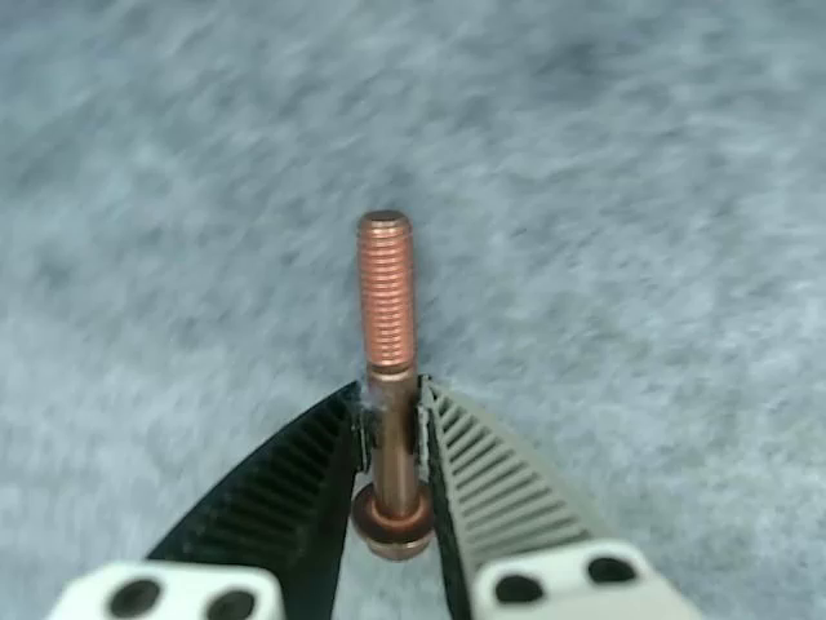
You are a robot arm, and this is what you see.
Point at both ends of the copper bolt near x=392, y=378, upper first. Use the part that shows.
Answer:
x=384, y=210 and x=400, y=558
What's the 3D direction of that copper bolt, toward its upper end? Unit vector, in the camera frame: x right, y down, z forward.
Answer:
(-0.03, -0.95, -0.32)
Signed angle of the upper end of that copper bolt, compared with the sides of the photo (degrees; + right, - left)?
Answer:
-3
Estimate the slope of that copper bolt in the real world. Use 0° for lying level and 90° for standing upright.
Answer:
11 degrees.
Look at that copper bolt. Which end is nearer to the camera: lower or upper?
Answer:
The upper end.
